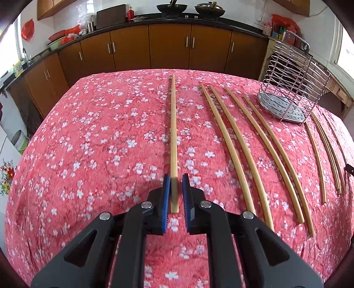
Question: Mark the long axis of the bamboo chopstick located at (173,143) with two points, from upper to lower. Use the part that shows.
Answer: (173,74) and (174,213)

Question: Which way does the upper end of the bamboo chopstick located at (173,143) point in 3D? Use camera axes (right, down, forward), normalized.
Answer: x=-0.02, y=-0.79, z=0.61

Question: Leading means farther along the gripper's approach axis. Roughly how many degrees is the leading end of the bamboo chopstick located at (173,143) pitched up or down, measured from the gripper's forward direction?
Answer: 37 deg up

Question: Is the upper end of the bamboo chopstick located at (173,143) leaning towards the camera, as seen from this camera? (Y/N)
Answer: N

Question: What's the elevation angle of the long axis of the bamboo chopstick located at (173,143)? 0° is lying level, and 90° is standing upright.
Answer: 1 deg

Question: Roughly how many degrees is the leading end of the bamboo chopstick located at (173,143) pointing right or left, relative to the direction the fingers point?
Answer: 1 deg left

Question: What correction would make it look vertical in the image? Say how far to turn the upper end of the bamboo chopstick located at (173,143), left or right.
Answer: turn it 1 deg right

